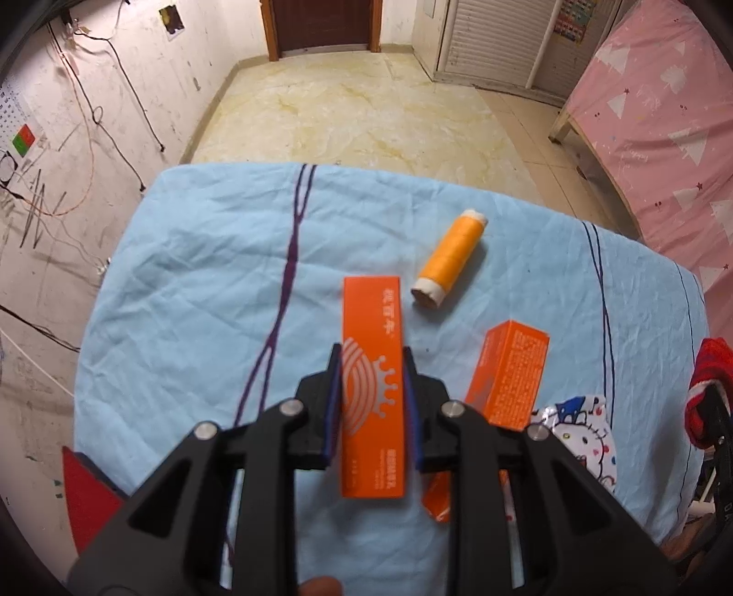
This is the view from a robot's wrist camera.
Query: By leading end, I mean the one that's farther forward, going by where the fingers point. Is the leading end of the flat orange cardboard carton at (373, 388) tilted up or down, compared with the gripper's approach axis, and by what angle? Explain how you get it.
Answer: Ends: upper (373, 275); lower (374, 499)
Axis, lower to upper (right, down, forward): x=0.00, y=-0.94, z=0.34
Fingers: x=0.00, y=-0.29, z=0.96
Result: Up by 53°.
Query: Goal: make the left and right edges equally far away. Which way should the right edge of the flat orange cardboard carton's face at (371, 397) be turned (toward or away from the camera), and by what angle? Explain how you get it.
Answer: Normal (right, down, forward): x=0.00, y=-0.34, z=-0.94
Result: Turn it toward the camera by 1°.
